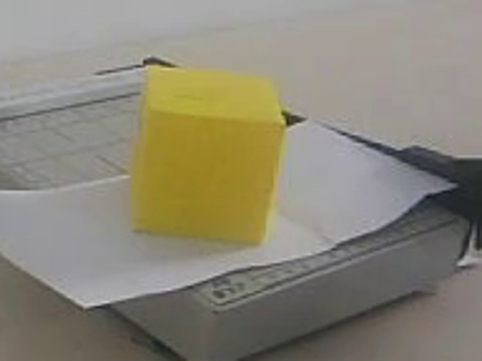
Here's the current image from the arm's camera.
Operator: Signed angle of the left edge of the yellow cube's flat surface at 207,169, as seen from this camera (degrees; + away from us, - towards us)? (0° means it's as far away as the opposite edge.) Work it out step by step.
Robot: Normal (right, down, forward): (0.11, 0.43, -0.90)
Result: -5
